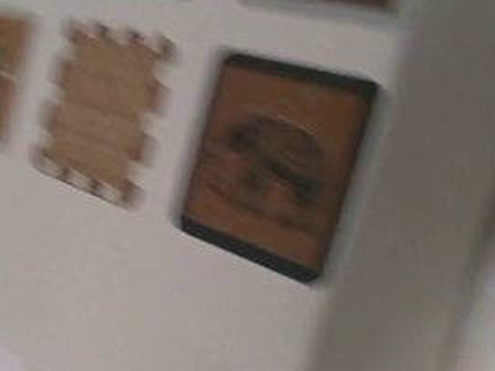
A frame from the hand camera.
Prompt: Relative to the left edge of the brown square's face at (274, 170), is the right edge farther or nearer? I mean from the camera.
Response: nearer

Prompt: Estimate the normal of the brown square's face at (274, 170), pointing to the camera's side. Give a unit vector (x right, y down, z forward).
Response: [-0.57, -0.11, -0.81]

